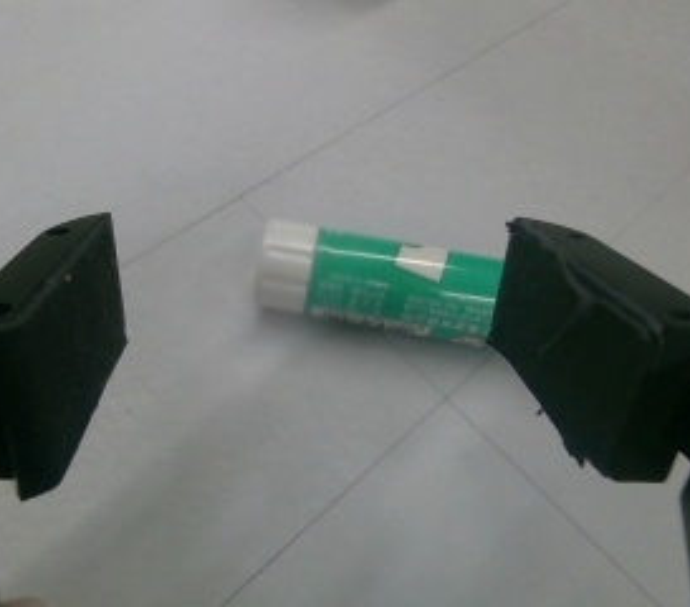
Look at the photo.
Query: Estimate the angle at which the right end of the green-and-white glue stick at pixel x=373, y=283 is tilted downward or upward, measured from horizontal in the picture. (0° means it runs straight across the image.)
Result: downward by 11 degrees
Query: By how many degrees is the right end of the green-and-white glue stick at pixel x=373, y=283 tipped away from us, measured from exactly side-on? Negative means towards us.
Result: 7
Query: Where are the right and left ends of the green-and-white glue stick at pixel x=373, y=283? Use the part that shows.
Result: x=495, y=306 and x=259, y=261
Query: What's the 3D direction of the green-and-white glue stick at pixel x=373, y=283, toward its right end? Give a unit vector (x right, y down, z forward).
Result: x=0.98, y=0.19, z=0.08
